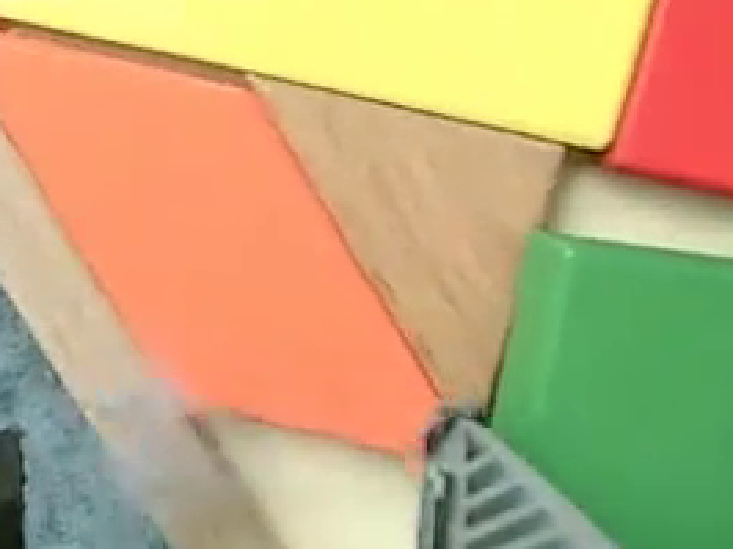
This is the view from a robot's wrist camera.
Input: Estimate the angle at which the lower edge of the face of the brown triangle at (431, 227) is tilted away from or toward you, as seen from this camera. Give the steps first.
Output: Normal (right, down, forward): [0.09, 0.14, -0.99]
Result: away by 6 degrees
